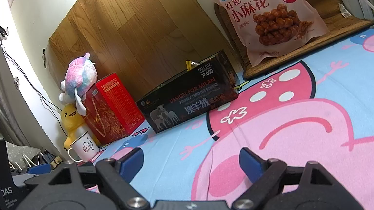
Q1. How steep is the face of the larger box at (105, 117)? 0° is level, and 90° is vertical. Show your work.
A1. Normal (right, down, forward): [-0.34, 0.46, -0.82]
Up: [-0.54, -0.80, -0.26]
Result: 88°

